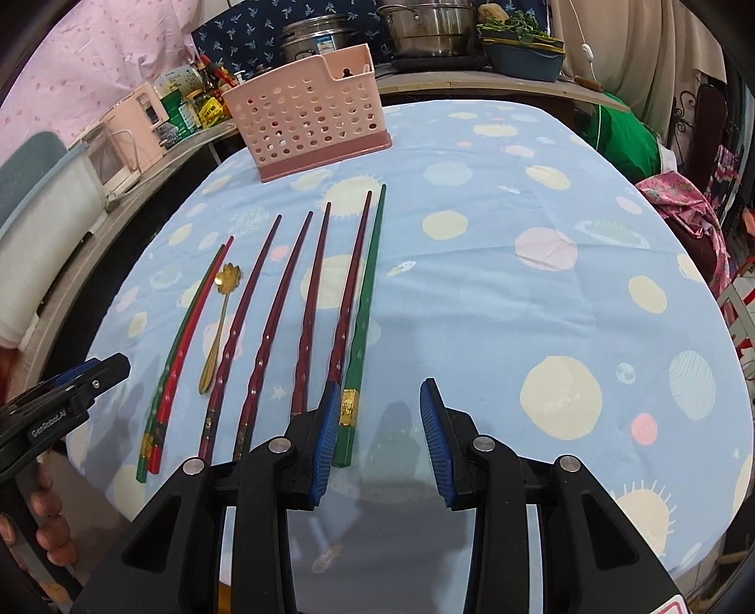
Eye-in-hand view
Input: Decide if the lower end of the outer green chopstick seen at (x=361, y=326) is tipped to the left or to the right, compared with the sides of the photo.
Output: to the left
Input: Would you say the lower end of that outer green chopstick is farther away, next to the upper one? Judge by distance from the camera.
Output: no
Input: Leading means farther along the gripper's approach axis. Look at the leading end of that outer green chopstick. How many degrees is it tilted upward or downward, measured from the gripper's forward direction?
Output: 40 degrees upward
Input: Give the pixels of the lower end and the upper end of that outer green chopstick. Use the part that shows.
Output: (x=341, y=468) and (x=384, y=184)
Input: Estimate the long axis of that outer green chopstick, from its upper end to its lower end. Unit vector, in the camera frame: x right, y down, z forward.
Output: [-0.10, 0.80, -0.60]
